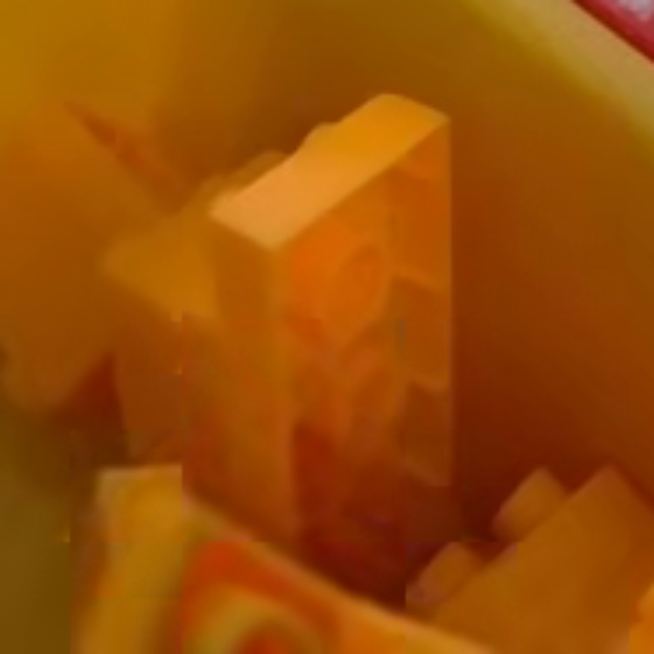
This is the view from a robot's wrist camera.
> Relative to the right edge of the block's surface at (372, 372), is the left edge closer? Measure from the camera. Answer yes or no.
Yes
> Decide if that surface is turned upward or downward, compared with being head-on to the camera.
Downward
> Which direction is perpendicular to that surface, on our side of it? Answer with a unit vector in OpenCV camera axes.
(0.73, 0.37, -0.58)
